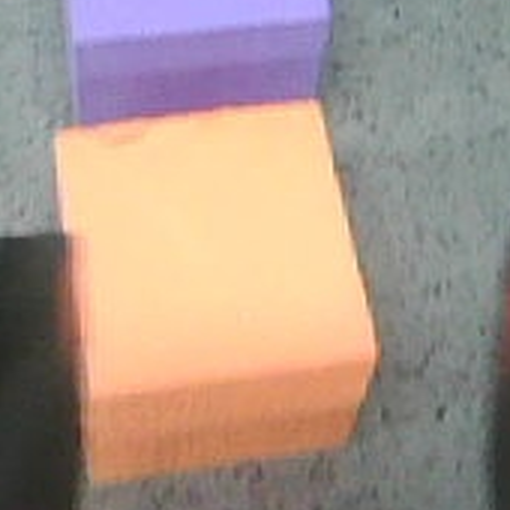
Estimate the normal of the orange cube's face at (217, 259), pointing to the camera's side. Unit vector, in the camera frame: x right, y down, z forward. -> x=0.06, y=-0.41, z=-0.91
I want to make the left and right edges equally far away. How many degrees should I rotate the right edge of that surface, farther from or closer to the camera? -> Turn it 2° closer to the camera
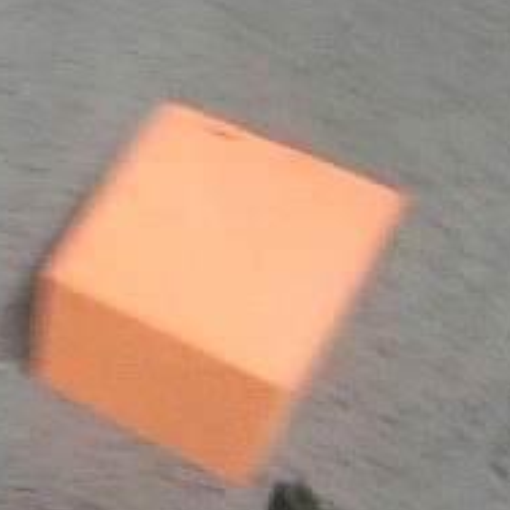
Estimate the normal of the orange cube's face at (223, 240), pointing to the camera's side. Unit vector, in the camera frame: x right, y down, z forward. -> x=0.13, y=-0.55, z=-0.83
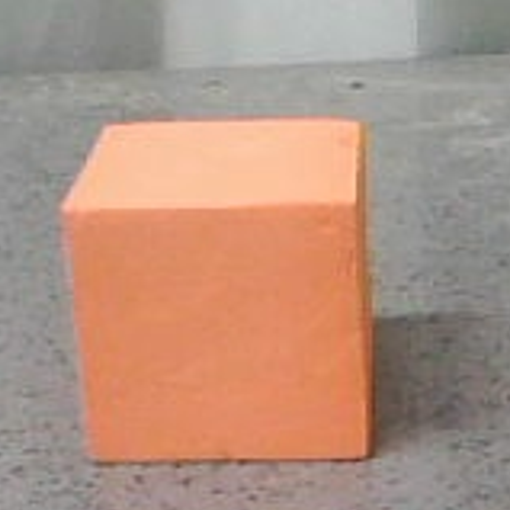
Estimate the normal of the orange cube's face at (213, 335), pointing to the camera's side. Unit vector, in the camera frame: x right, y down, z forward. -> x=-0.05, y=0.38, z=-0.93
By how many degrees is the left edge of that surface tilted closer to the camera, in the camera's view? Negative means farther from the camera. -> -5
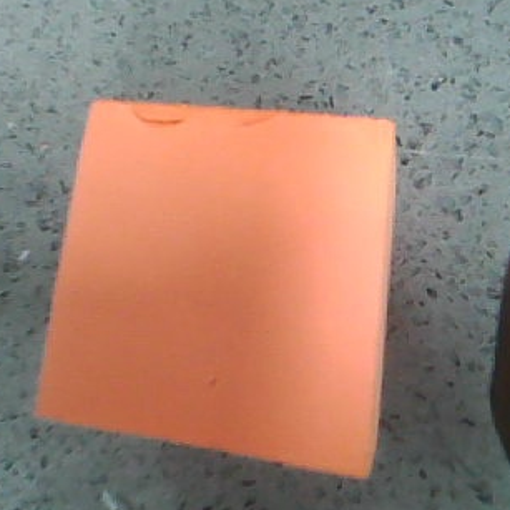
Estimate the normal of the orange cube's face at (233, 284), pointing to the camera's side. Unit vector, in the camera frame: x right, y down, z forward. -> x=-0.18, y=-0.15, z=-0.97
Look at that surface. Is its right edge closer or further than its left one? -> Closer
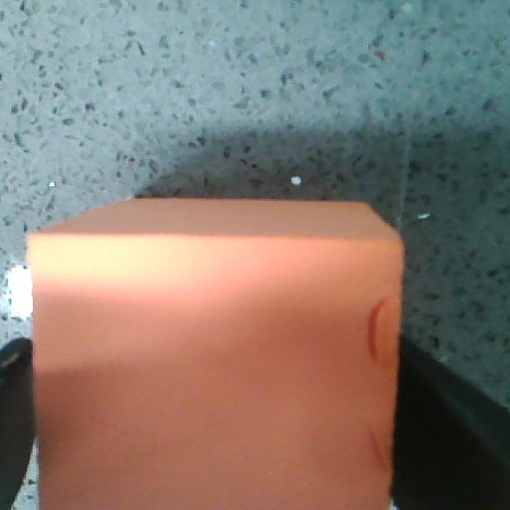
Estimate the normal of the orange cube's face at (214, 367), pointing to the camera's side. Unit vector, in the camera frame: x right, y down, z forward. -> x=-0.01, y=0.16, z=-0.99
